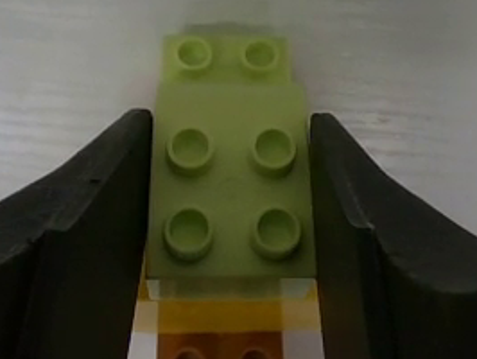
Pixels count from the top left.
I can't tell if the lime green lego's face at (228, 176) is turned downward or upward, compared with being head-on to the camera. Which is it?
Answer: Up.
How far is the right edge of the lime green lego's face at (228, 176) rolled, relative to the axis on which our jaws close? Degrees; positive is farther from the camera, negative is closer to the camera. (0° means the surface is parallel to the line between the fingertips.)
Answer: 3
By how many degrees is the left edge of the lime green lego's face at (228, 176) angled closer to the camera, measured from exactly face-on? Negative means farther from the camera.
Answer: 1
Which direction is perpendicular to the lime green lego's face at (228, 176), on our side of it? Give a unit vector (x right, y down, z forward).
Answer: [0.02, -0.32, -0.95]
